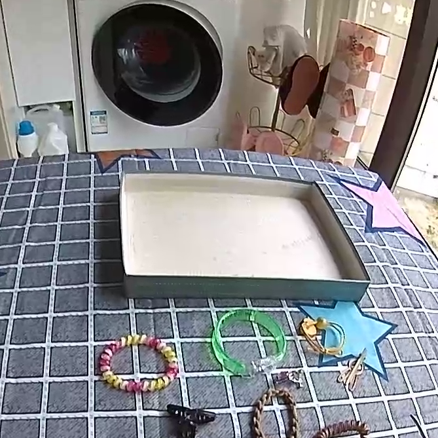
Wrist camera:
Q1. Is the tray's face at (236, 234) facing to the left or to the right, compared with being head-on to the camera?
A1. right

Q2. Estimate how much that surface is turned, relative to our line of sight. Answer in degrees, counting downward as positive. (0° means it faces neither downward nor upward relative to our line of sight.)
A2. -52

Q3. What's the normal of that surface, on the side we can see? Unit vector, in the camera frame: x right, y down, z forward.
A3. [0.15, -0.80, -0.59]

